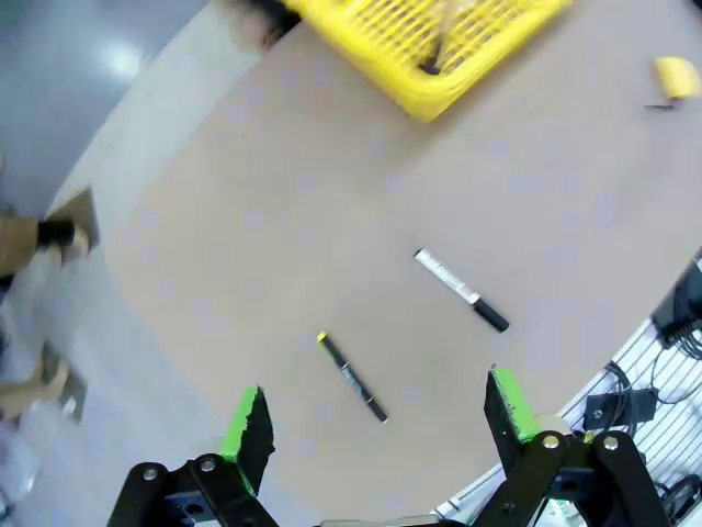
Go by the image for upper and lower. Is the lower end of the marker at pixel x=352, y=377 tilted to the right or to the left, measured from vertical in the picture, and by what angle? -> 36° to the right
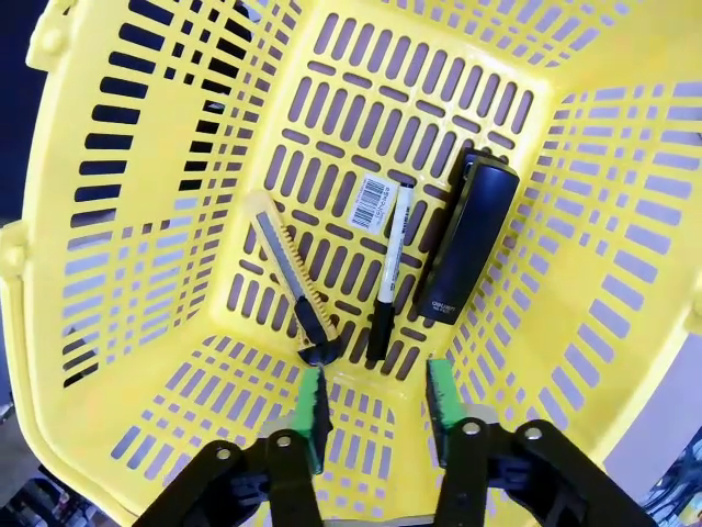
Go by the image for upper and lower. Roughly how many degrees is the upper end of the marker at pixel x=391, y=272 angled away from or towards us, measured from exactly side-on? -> 16° towards us
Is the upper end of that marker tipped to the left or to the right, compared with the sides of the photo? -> To the right
